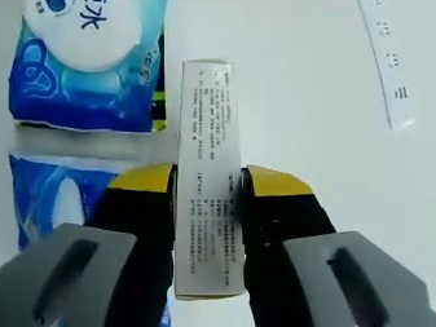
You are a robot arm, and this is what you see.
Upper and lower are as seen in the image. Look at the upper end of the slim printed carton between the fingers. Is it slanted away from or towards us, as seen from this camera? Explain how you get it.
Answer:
Ends: upper (204,59); lower (212,299)
Axis, lower to upper (right, down, forward): [-0.05, -0.96, 0.26]
Result: Away.
